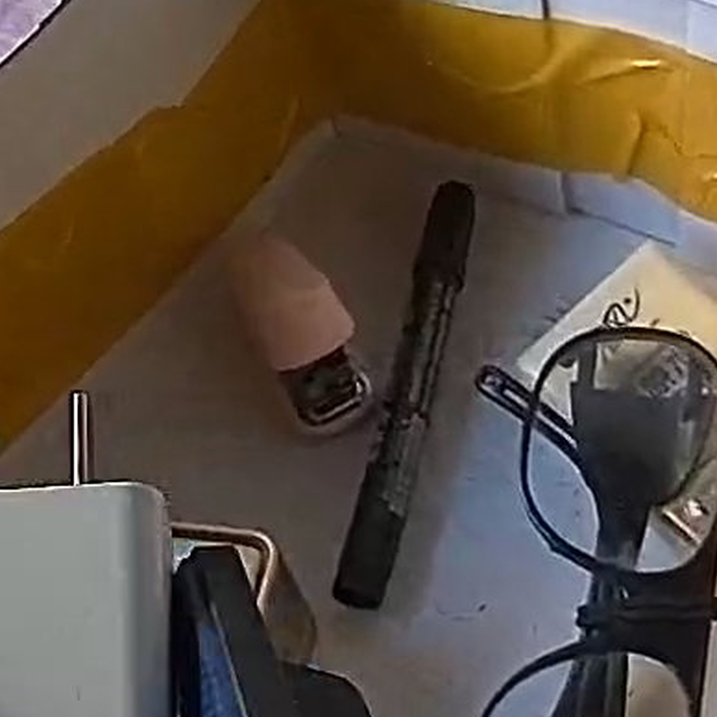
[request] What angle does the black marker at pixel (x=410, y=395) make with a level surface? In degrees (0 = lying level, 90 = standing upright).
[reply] 0°
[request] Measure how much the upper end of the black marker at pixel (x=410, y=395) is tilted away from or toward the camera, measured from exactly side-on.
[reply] Away by 30°
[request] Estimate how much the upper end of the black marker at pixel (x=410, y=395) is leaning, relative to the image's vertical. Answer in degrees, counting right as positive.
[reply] 14
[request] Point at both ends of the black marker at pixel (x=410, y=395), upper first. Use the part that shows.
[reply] (x=457, y=181) and (x=354, y=607)
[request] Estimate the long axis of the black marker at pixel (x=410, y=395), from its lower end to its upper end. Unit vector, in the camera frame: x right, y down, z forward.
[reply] [0.23, -0.84, 0.50]
